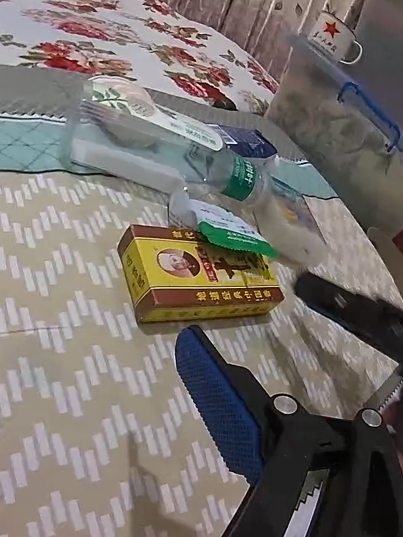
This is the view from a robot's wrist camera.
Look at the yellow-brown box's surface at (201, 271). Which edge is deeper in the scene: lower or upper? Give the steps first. Normal (right, down, forward): x=0.55, y=-0.55, z=-0.63
Result: Upper.
